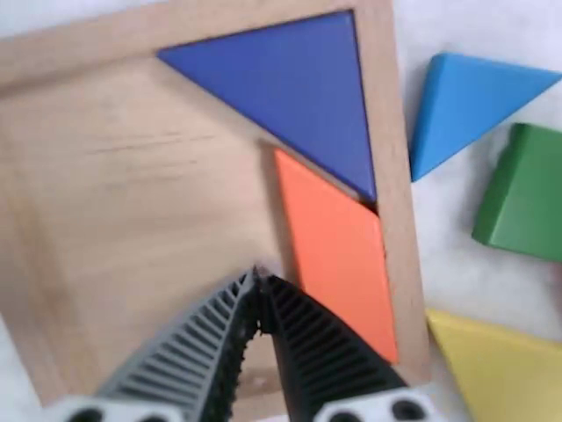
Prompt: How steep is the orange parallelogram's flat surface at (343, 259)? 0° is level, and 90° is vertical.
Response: 1°

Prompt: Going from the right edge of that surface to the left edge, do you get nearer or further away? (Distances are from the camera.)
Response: nearer

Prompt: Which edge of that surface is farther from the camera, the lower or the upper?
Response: the lower edge

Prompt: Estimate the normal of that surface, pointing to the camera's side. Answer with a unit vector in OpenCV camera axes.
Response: (0.09, 0.26, -0.96)

